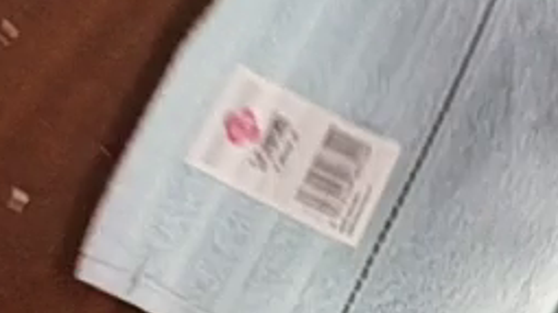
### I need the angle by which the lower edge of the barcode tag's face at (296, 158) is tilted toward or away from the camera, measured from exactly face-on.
Toward by 9°.

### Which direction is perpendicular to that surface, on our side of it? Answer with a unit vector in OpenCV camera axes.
[0.08, -0.16, -0.98]

